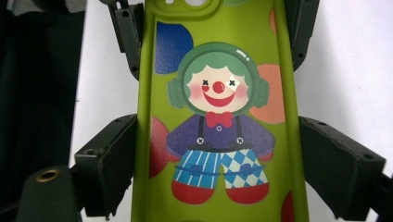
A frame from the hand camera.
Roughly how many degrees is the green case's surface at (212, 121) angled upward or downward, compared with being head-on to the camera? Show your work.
Normal (right, down, forward): (0.01, -0.21, -0.98)
Result: Upward by 9 degrees.
